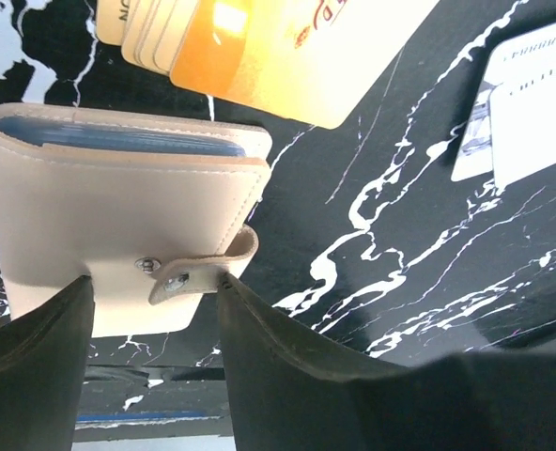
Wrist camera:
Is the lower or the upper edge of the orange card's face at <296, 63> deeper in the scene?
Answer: The lower edge.
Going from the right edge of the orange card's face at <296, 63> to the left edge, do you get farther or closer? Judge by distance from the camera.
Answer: Closer.
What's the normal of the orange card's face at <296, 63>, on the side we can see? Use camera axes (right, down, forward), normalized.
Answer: [0.31, 0.74, -0.60]
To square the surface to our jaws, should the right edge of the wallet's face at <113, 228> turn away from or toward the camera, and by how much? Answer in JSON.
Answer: {"turn": "toward", "degrees": 4}
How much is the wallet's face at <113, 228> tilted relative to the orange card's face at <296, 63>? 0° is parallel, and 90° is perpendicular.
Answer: 3°.
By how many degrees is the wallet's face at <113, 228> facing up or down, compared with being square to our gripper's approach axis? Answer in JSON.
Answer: {"direction": "down", "degrees": 1}
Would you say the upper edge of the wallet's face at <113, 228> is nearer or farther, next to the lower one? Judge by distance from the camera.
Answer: Nearer.
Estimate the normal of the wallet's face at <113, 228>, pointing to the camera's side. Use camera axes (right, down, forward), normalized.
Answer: [0.26, 0.77, -0.59]
